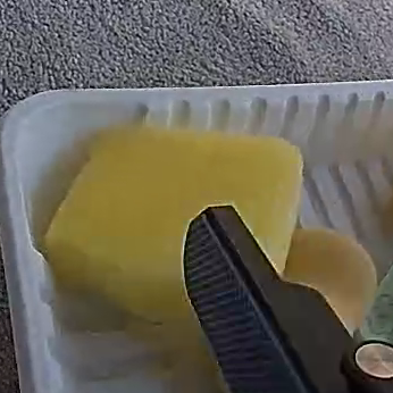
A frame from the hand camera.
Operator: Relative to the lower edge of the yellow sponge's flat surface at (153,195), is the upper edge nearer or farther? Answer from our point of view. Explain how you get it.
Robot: Normal (right, down, forward): [-0.07, -0.68, -0.73]
Result: farther
